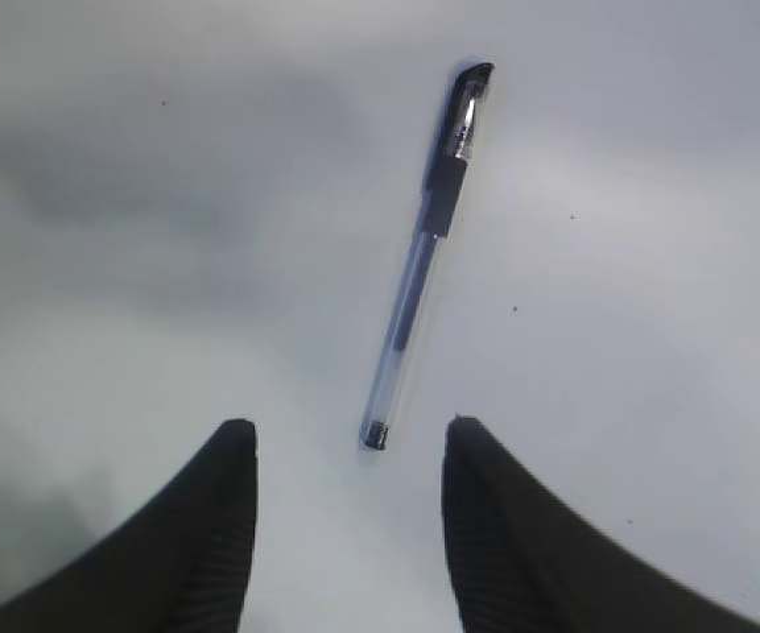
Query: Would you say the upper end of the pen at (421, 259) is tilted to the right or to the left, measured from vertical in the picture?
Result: Right
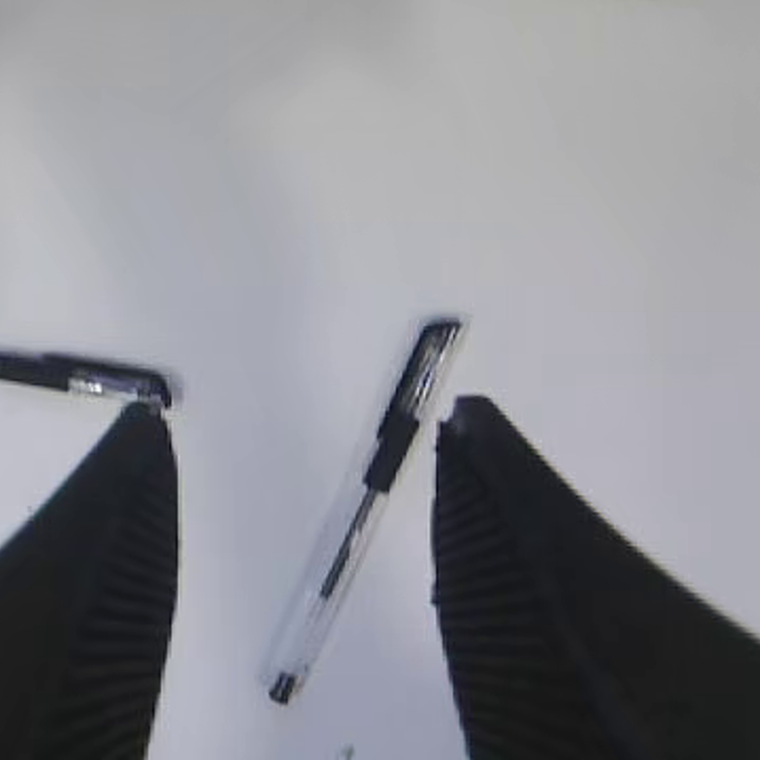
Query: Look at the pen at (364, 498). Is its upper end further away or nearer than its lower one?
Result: Nearer
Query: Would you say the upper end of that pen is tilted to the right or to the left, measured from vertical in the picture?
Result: Right
